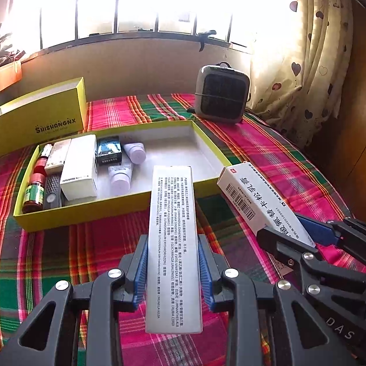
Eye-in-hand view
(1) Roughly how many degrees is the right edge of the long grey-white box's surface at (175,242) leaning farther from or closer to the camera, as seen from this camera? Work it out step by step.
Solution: Normal (right, down, forward): [0.06, -0.62, -0.78]
Result: 2 degrees farther
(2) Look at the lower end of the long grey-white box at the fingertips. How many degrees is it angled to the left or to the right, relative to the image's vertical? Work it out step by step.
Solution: Ends: lower (171,334); upper (175,165)
Result: 1 degree left
